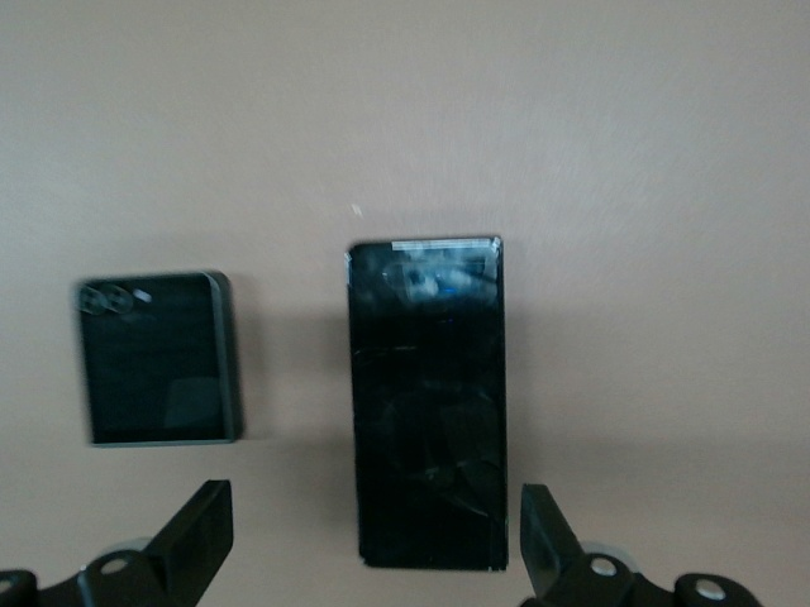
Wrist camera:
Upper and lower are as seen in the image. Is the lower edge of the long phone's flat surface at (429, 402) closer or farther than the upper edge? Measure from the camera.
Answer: farther
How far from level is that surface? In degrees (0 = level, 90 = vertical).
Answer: 1°
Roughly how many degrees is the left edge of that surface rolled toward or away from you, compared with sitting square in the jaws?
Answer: 4° away
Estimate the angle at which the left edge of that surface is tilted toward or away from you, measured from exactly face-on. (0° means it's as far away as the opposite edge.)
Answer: 2° away
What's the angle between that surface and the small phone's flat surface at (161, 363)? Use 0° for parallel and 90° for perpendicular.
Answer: 1°
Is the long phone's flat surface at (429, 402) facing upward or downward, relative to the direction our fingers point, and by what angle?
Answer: 0°
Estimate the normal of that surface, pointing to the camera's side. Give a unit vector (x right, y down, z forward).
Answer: x=-0.08, y=0.07, z=-0.99
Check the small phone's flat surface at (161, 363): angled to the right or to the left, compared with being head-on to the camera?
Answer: left
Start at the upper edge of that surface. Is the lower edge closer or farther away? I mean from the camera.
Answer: farther away
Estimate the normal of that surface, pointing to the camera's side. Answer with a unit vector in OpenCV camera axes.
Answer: x=-0.07, y=0.10, z=-0.99
